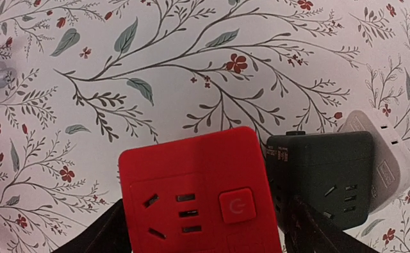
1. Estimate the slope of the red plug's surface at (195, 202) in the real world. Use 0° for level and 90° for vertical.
7 degrees
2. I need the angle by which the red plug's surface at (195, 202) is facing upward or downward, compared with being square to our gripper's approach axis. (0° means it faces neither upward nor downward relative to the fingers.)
39 degrees up
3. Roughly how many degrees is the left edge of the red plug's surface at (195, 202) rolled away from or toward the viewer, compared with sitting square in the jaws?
4 degrees away
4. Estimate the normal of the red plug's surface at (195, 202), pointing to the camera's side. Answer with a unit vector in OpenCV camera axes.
(-0.09, -0.12, -0.99)
